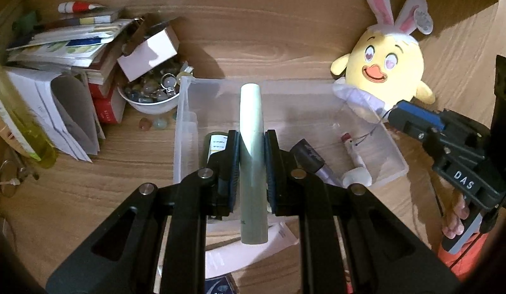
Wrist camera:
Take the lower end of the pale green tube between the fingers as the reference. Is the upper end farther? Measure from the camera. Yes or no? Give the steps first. Ends: upper column 250, row 83; lower column 255, row 244
Axis, lower to upper (right, down, forward): [-0.03, -0.95, 0.30]
Result: Yes
